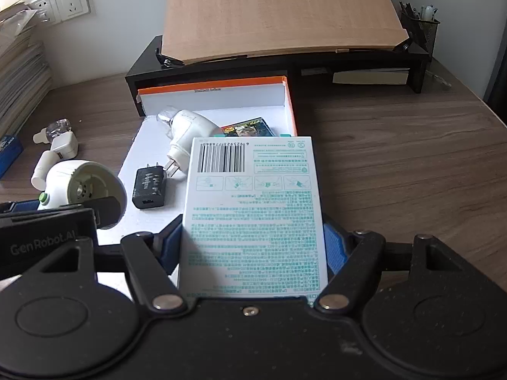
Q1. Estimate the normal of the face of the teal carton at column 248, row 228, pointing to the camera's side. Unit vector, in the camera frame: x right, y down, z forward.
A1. [0.00, -0.47, -0.88]

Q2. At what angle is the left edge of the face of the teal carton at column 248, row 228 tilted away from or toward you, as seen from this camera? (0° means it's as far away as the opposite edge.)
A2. away from me by 1 degree

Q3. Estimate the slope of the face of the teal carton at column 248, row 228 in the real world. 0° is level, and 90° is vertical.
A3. 13 degrees

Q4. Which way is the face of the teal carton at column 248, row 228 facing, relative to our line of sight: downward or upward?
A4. upward

